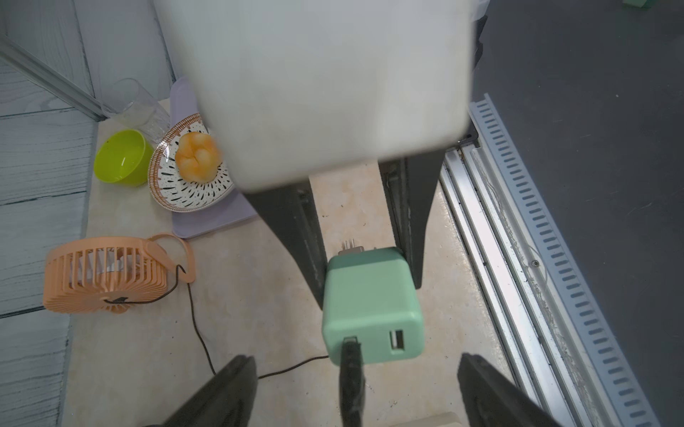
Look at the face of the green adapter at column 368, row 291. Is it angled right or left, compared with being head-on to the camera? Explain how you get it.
Normal (right, down, forward): [-0.19, -0.82, -0.54]
Result: left
